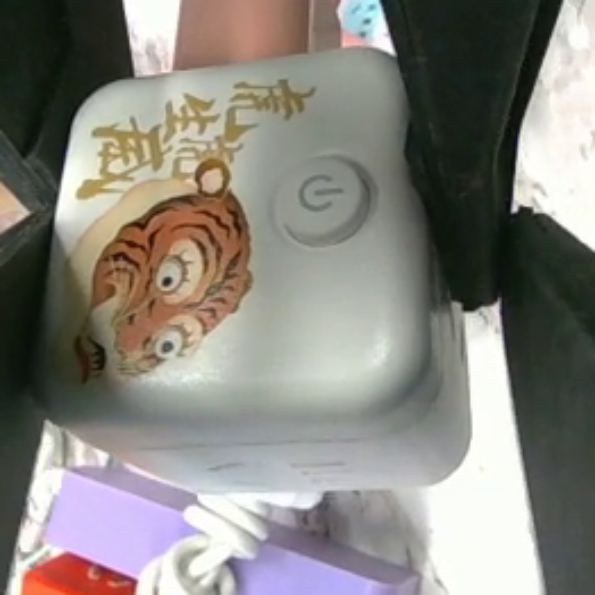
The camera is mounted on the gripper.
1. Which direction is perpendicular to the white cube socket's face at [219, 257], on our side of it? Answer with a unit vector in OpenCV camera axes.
(-0.26, -0.34, -0.90)
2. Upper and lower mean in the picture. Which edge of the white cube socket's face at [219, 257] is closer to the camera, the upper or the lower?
lower
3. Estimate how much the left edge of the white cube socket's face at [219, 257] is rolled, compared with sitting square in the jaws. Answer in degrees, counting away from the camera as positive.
13
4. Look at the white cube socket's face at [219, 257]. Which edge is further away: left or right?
left
